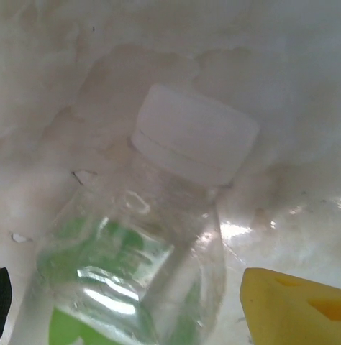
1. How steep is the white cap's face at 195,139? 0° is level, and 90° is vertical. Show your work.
Normal (right, down, forward): x=-0.06, y=0.30, z=-0.95
Up: x=-0.06, y=0.30, z=-0.95
Result: 0 degrees
